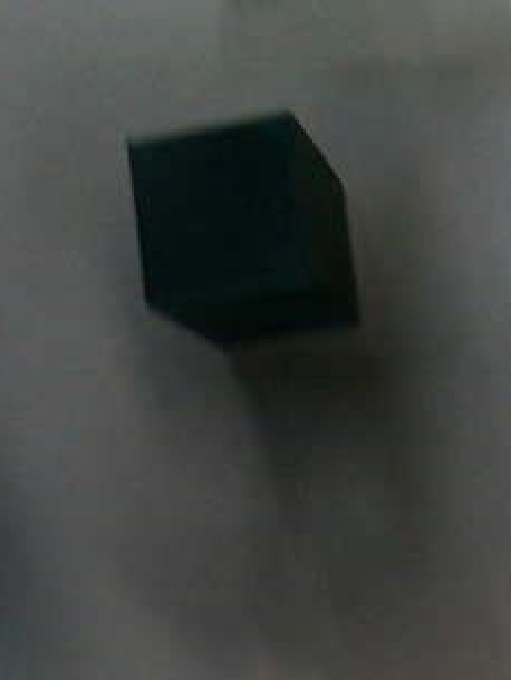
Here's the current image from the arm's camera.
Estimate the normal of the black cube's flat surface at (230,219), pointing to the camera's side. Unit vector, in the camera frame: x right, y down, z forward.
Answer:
(-0.37, -0.19, -0.91)
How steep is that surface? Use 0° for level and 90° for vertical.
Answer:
2 deg
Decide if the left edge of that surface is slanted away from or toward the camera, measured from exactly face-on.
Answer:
away from the camera
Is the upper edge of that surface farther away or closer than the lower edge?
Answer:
farther away
